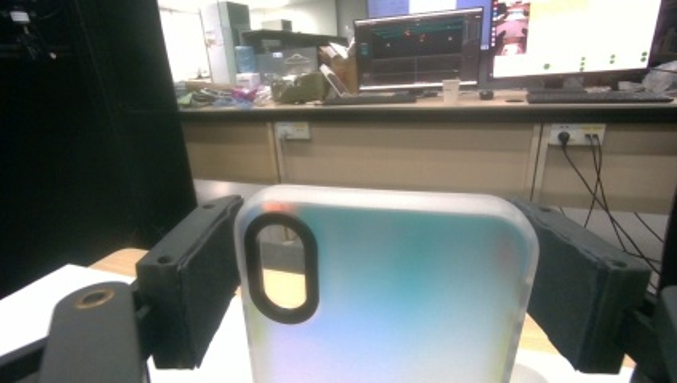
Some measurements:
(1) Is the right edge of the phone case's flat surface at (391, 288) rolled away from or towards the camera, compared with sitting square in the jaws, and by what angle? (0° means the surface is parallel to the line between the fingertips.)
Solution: 2 deg towards.
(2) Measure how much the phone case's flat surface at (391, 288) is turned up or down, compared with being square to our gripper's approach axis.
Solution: 0 deg.
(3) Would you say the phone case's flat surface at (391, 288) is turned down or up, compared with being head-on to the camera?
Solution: Down.
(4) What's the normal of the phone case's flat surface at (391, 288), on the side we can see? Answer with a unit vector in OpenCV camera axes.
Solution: [-0.03, 0.30, -0.95]
